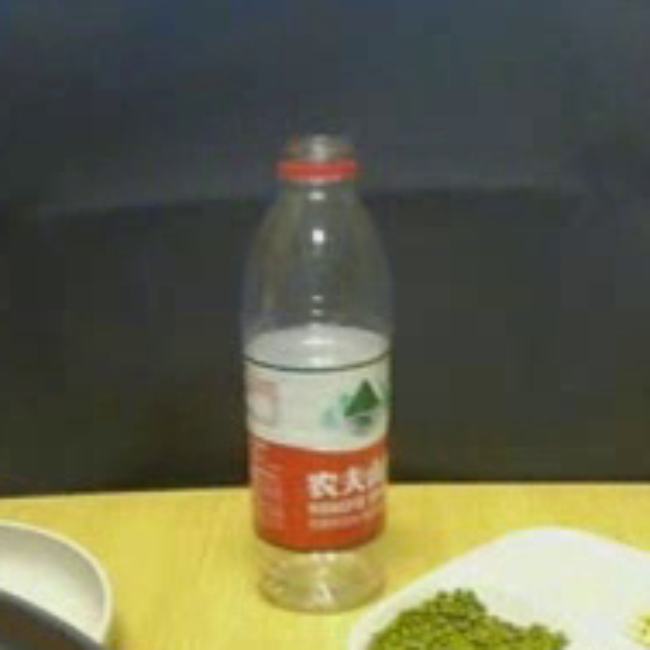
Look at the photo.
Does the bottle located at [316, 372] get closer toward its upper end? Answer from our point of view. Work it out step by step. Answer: Ends: upper [319, 135]; lower [318, 610]
Axis, lower to upper (right, down, forward): [0.00, -0.99, -0.10]
Result: yes
